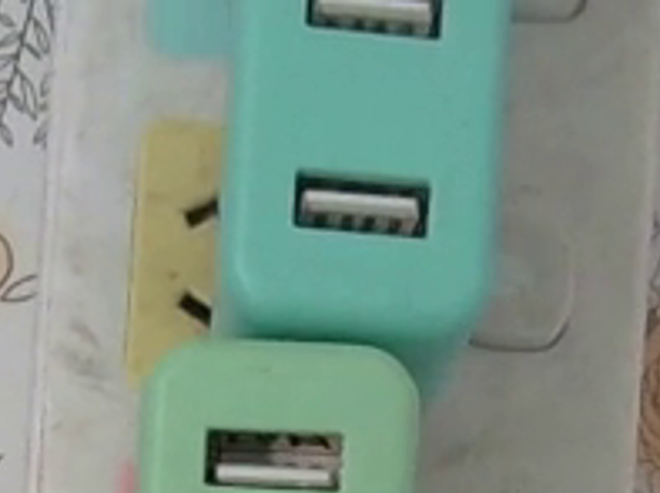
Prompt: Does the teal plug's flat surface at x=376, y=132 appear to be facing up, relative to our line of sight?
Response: yes

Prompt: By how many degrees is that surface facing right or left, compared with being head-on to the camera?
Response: 2 degrees right

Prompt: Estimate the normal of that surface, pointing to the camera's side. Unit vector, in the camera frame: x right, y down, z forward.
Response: [0.01, -0.33, -0.94]

